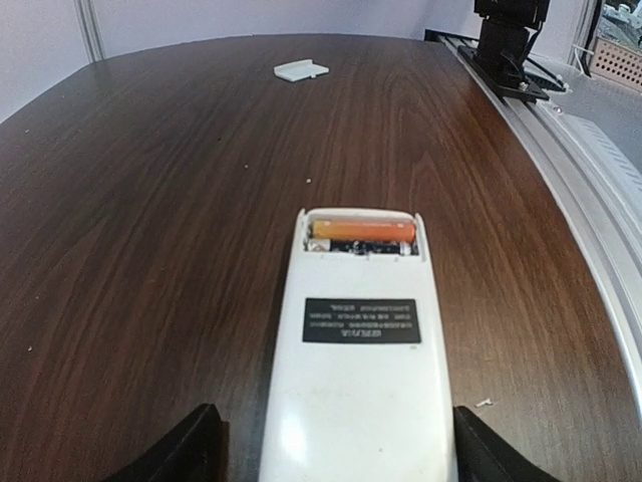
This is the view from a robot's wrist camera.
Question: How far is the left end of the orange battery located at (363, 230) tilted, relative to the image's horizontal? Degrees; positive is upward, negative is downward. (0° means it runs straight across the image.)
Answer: 2

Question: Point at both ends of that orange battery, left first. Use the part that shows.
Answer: (312, 229) and (414, 233)

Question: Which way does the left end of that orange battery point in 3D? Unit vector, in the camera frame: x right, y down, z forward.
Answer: [-1.00, -0.03, 0.00]

